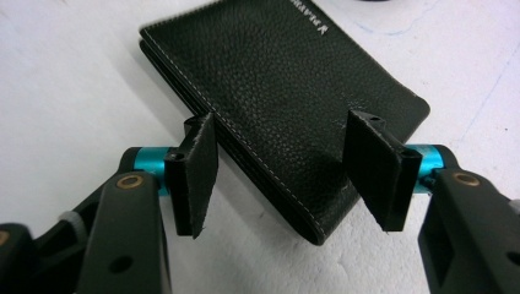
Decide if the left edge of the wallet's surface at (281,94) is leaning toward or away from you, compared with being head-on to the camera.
Toward me.
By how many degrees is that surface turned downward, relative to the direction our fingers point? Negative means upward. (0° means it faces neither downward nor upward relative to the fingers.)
-42
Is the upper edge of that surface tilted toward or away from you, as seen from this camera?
Away from me.
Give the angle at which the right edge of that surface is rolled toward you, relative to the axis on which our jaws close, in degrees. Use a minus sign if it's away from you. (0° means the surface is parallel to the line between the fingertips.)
-15
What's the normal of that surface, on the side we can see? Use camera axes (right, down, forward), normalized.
x=0.27, y=-0.39, z=-0.88
